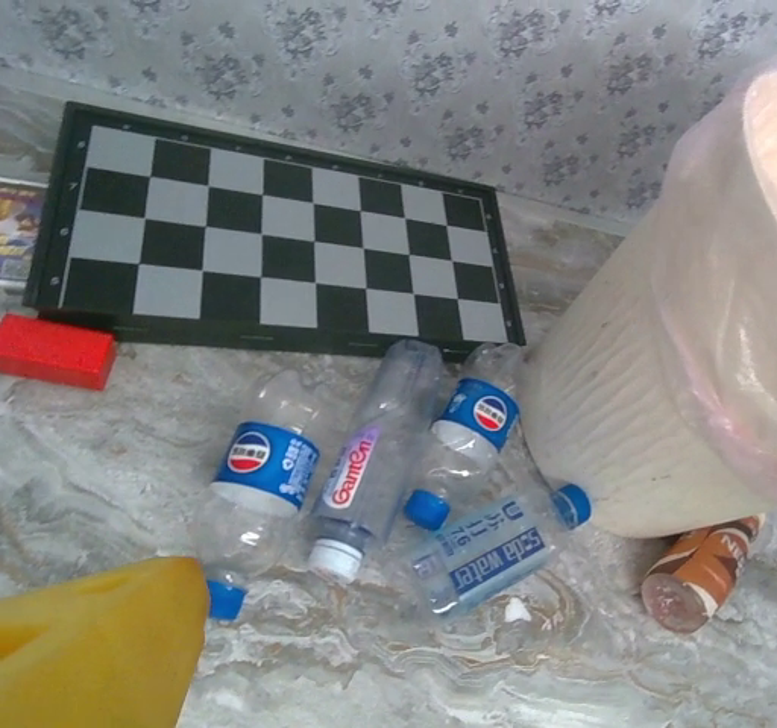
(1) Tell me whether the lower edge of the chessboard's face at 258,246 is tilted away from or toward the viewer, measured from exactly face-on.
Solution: Toward.
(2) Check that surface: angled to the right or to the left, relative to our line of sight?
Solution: Right.
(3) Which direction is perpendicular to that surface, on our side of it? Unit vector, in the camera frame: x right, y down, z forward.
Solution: [0.27, -0.45, -0.85]
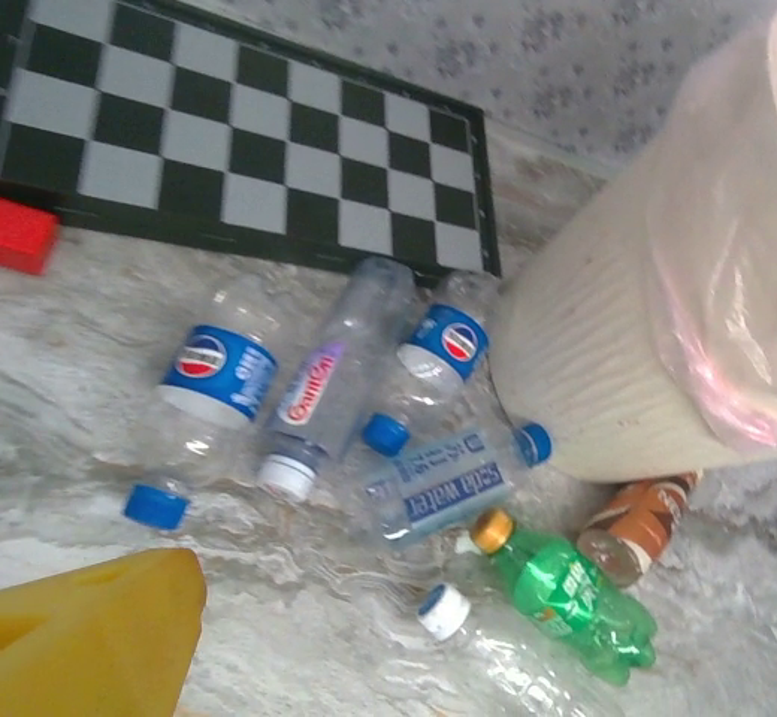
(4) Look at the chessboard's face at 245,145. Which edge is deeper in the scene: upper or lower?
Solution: Upper.
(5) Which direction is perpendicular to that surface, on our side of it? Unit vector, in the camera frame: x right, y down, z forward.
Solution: [0.37, -0.33, -0.87]
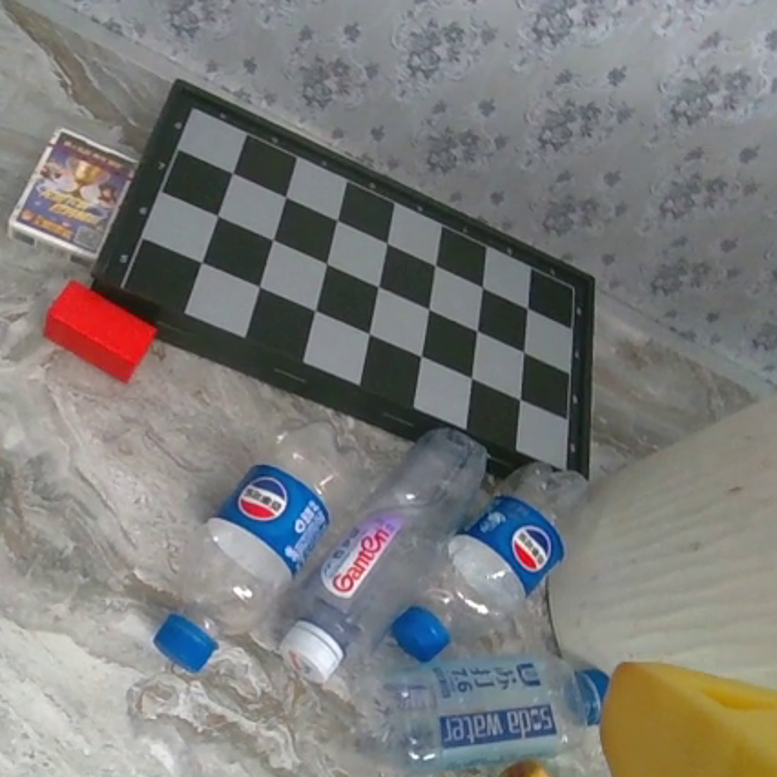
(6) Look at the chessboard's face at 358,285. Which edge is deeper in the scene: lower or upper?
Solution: Upper.
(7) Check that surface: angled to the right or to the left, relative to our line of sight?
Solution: Right.
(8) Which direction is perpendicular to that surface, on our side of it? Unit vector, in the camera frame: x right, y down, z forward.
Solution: [0.49, -0.40, -0.77]
